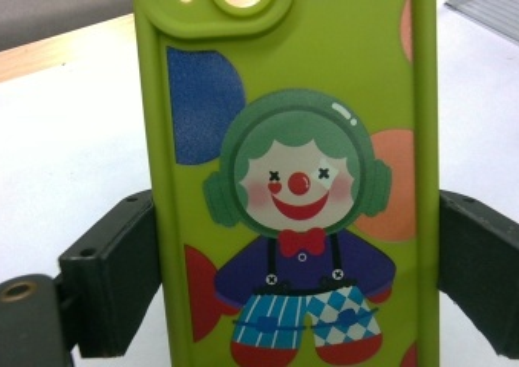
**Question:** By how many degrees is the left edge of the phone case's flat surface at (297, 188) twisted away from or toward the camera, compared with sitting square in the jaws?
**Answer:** 1° toward

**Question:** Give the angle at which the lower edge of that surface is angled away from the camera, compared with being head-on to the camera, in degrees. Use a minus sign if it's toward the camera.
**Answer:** 9

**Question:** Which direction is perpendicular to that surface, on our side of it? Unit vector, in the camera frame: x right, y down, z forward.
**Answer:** (0.00, 0.13, -0.99)

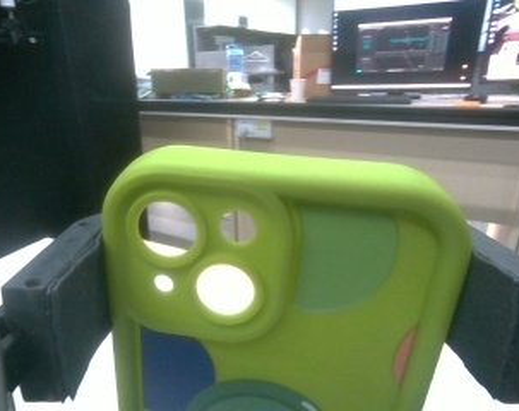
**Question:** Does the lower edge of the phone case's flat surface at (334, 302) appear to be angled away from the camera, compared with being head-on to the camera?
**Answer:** Yes

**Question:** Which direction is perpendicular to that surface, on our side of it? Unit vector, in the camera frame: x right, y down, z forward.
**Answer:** (-0.02, 0.29, -0.96)

